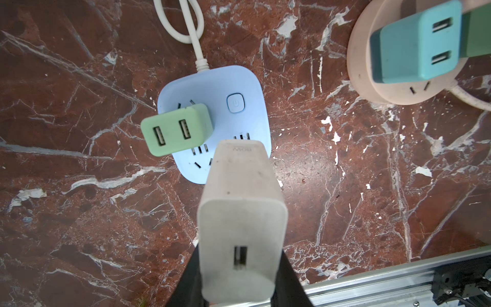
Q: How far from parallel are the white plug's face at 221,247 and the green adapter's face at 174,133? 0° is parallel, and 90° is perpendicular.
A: 3°
